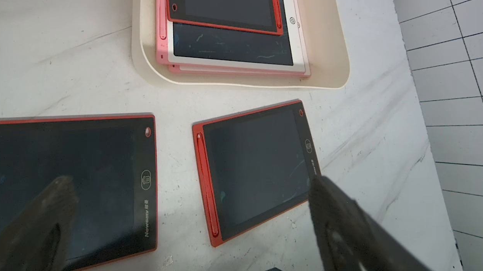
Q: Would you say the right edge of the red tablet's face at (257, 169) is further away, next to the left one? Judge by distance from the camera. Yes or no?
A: yes
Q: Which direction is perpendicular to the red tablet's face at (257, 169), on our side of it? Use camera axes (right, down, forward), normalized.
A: x=0.61, y=-0.02, z=-0.79
